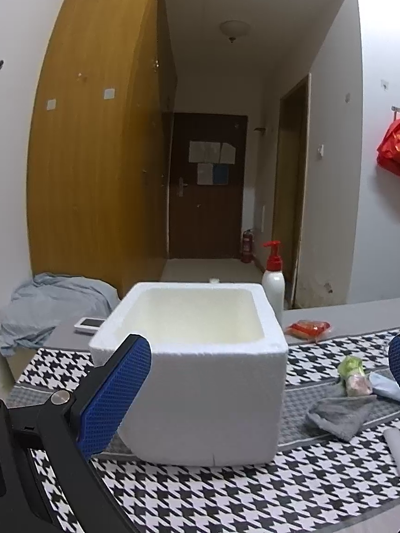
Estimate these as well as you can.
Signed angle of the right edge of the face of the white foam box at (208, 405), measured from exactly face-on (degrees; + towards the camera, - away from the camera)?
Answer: 1
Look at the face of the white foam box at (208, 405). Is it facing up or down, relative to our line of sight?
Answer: Down
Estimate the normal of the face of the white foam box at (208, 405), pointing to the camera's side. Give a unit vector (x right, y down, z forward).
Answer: (-0.06, 0.26, -0.96)
